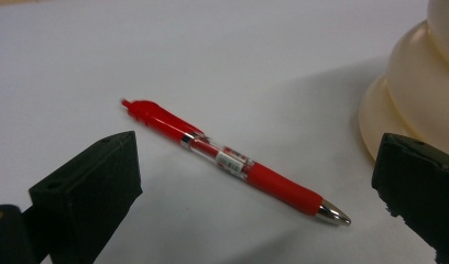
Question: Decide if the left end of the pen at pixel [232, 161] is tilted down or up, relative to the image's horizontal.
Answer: up

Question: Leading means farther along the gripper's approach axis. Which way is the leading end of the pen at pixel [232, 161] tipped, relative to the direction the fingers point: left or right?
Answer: left

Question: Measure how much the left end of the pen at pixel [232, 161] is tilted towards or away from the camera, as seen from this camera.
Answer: away from the camera by 18 degrees

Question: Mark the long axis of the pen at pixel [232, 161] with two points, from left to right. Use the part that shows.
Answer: [123, 99] and [348, 226]

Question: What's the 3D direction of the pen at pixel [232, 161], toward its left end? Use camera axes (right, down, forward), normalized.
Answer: (-0.83, -0.44, 0.33)

